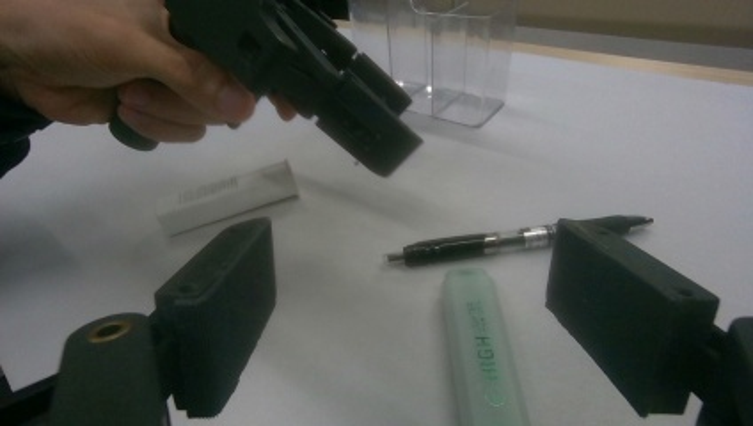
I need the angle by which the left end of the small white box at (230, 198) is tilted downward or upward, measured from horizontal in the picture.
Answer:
18° downward
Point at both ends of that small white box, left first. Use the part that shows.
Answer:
(158, 220) and (294, 177)
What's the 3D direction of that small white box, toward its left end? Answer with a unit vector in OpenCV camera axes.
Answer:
x=-0.93, y=0.32, z=-0.20
